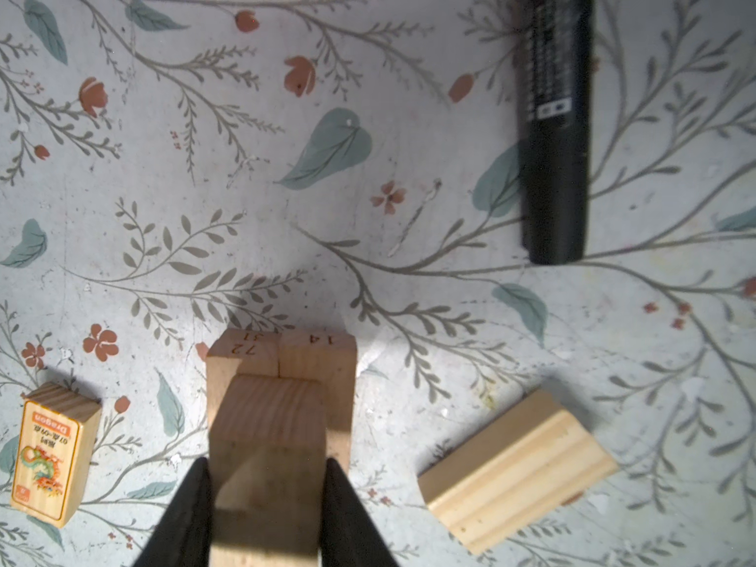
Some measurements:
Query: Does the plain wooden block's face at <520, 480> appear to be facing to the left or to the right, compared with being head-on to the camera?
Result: right
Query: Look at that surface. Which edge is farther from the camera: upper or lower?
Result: lower
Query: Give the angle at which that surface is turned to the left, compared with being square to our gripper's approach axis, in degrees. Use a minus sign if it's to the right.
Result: 9
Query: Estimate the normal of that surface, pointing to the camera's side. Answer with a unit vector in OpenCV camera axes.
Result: [0.16, 0.23, -0.96]
